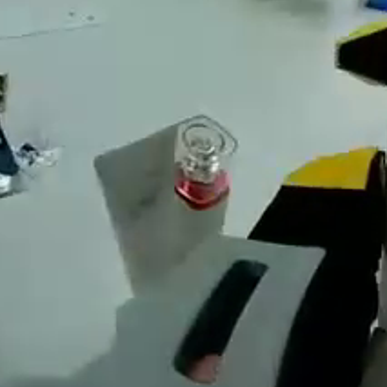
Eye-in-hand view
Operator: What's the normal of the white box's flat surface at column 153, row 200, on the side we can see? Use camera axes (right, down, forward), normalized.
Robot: (0.72, 0.53, -0.46)
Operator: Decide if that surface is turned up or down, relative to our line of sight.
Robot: Down.
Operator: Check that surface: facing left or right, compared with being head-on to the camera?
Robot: Right.
